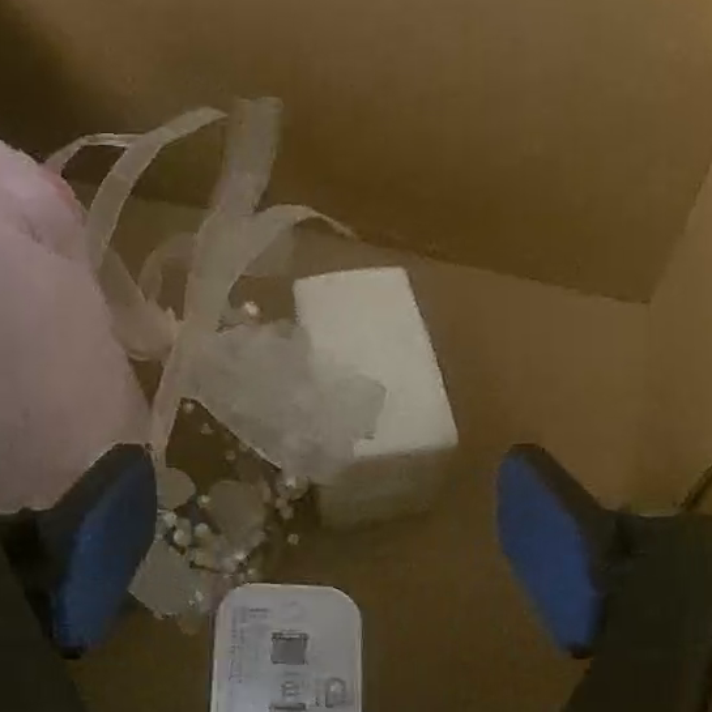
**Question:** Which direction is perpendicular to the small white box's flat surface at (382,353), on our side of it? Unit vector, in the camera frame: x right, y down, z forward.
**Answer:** x=0.08, y=-0.53, z=-0.85

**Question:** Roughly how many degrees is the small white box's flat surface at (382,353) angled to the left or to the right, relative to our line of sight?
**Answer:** 7° to the right.

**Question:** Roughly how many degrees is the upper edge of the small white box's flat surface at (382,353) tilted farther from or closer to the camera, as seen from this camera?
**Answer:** 32° farther from the camera.

